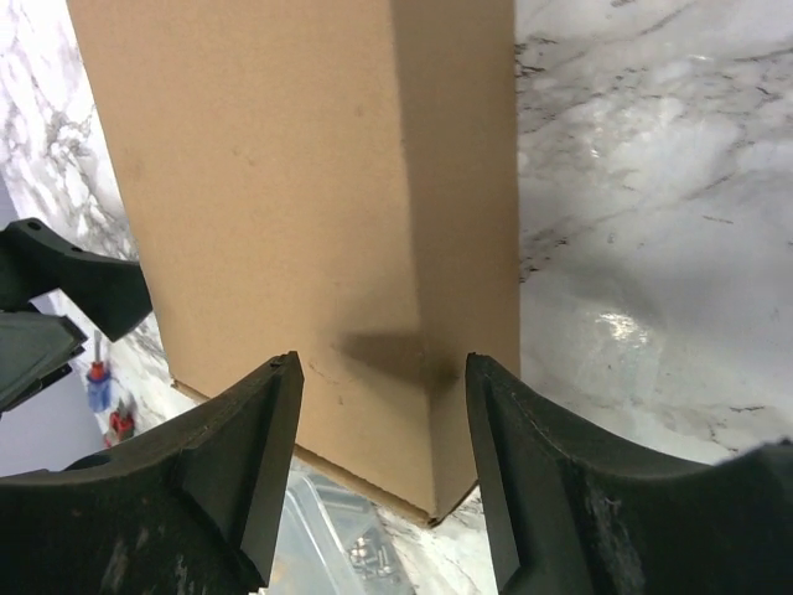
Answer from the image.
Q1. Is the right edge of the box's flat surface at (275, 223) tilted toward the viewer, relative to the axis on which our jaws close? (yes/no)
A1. Yes.

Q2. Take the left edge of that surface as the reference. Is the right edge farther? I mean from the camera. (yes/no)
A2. No.

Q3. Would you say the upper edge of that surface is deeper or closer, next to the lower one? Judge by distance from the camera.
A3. Closer.

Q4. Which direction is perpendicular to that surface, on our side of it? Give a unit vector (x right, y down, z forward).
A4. (-0.64, 0.31, -0.70)

